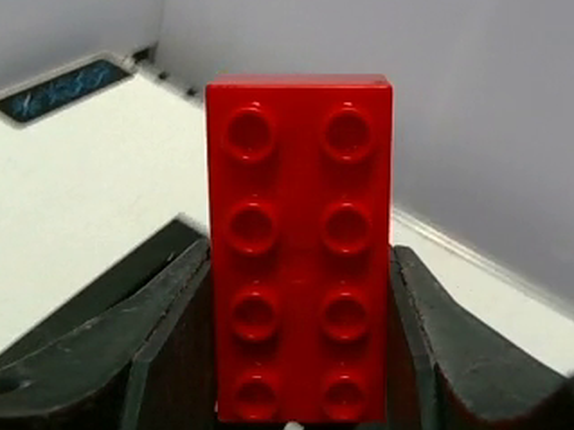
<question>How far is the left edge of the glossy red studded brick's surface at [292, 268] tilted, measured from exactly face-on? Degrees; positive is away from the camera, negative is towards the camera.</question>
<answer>1</answer>
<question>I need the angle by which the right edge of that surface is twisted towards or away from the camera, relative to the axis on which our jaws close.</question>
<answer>2 degrees away</answer>
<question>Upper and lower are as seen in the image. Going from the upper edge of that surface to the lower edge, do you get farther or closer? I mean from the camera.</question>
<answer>farther</answer>
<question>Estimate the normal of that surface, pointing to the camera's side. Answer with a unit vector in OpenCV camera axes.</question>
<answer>[-0.03, 0.27, -0.96]</answer>
